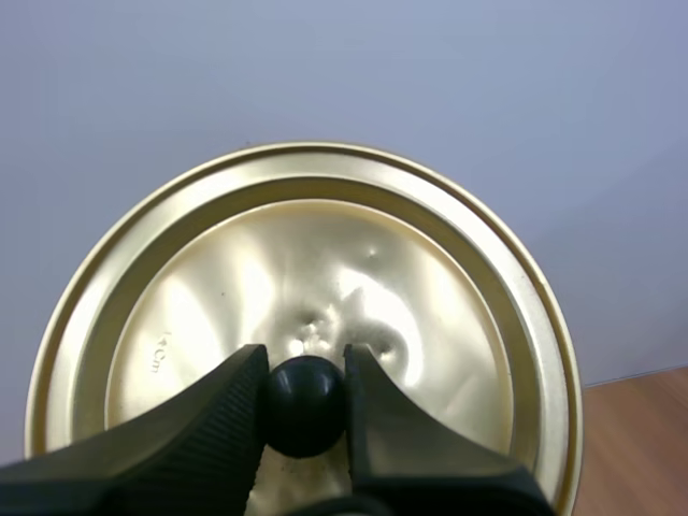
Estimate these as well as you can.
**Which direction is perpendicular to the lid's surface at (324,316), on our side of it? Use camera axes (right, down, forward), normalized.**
x=0.01, y=-0.18, z=-0.98

